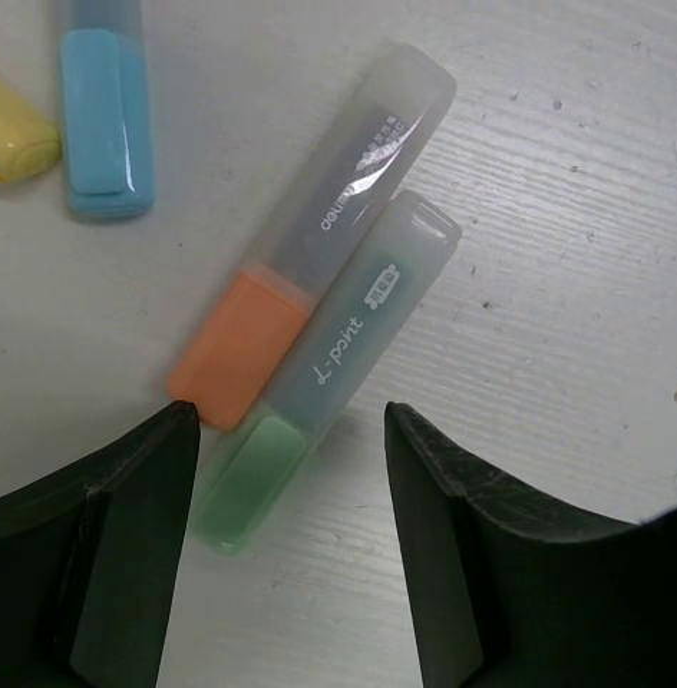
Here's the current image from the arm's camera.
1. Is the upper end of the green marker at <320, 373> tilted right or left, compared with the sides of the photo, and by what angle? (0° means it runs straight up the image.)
right by 35 deg
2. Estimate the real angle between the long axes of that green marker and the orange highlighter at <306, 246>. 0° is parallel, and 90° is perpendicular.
7 deg
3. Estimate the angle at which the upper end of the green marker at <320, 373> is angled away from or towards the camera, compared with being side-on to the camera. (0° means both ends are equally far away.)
towards by 4 deg
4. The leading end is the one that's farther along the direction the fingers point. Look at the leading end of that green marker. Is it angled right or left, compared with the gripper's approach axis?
right
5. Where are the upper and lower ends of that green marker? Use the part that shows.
<436, 207> and <203, 541>
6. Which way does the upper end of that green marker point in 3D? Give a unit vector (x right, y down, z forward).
(0.57, -0.82, -0.01)
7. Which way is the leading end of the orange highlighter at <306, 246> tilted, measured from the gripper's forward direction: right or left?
right
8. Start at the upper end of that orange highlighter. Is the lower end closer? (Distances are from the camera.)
yes
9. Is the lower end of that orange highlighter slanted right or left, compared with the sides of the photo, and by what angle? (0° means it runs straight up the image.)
left by 34 deg
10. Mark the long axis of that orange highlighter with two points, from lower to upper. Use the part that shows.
<194, 415> and <431, 59>
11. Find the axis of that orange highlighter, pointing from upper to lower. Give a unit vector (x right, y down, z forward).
(-0.54, 0.83, -0.11)
